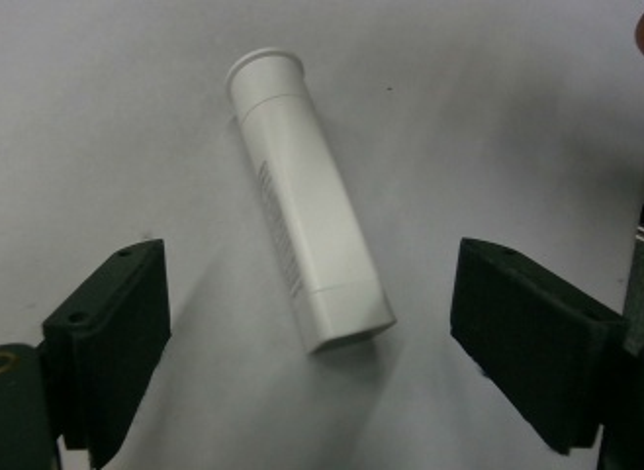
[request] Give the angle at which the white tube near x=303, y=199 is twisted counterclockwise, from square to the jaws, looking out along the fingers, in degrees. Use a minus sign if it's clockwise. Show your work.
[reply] Ends: upper x=253, y=52; lower x=351, y=341
Axis, lower to upper (right, down, forward): (-0.30, -0.88, 0.36)
Fingers: (-0.10, -0.30, 0.95)
Result: 20
